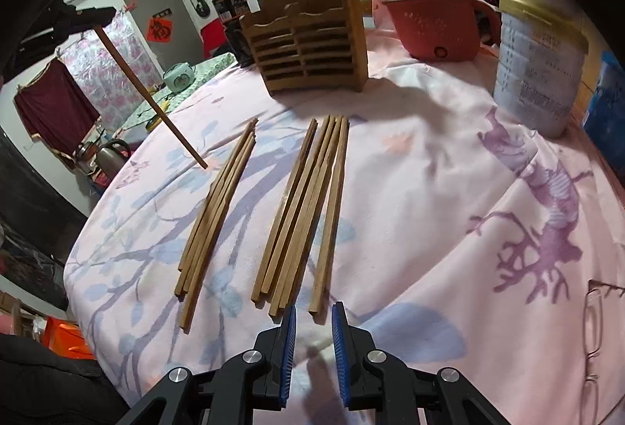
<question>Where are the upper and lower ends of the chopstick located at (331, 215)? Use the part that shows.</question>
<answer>(347, 117) and (314, 314)</answer>
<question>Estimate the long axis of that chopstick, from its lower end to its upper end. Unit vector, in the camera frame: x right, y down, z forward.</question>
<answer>[0.18, -0.80, 0.57]</answer>
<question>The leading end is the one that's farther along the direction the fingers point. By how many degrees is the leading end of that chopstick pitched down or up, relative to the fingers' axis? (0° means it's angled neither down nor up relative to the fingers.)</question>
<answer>Up by 49°</answer>
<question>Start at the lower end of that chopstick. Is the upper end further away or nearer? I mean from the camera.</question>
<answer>Further away</answer>
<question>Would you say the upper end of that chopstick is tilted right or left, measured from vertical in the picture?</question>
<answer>Right</answer>
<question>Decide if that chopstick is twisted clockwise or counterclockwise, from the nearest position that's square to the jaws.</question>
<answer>Clockwise</answer>
